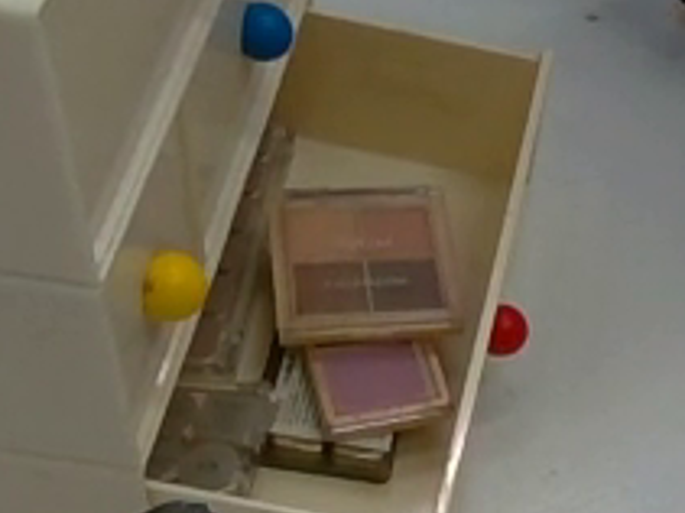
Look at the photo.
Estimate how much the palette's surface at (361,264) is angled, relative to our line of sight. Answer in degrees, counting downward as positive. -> -41
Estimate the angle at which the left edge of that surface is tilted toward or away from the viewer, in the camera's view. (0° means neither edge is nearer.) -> Toward by 3°
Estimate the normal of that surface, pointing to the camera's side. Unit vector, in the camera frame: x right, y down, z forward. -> [0.02, -0.65, -0.76]
